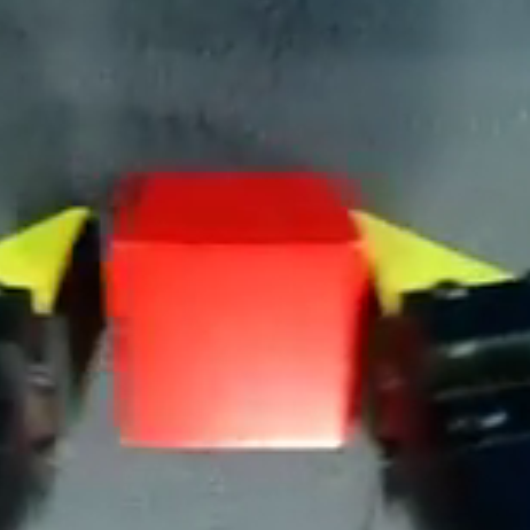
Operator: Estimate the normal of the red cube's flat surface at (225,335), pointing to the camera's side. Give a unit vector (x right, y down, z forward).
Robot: x=0.03, y=0.37, z=-0.93
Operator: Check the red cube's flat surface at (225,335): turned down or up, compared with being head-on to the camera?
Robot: down
